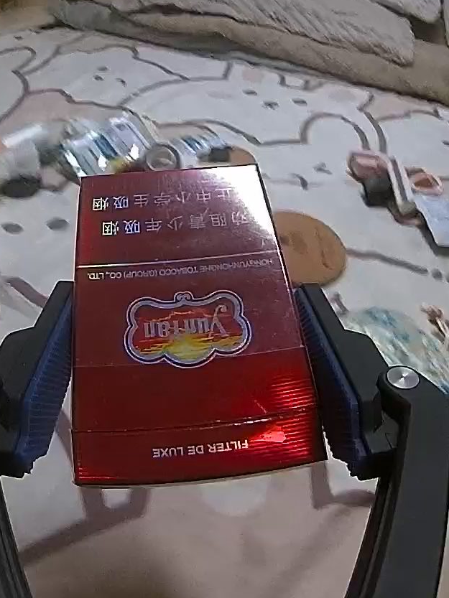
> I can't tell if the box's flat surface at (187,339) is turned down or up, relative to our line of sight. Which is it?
Up.
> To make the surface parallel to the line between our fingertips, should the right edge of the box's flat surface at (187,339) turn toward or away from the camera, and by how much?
Turn it away from the camera by 1°.
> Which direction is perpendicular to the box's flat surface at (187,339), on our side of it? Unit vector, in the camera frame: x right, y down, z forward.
[0.05, -0.40, -0.92]
